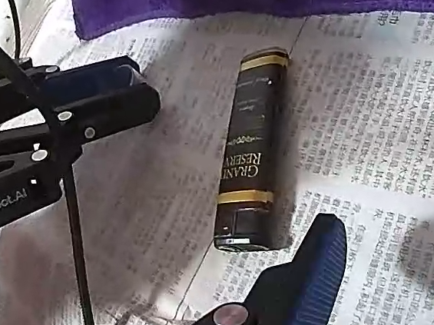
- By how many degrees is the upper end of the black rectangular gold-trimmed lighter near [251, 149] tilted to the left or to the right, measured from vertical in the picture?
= 7° to the right
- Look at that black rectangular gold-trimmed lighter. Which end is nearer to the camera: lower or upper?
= the lower end
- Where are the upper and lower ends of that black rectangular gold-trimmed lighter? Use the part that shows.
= [267, 46] and [242, 251]
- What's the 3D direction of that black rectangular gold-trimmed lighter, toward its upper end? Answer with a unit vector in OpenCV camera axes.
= [0.15, -0.92, 0.35]
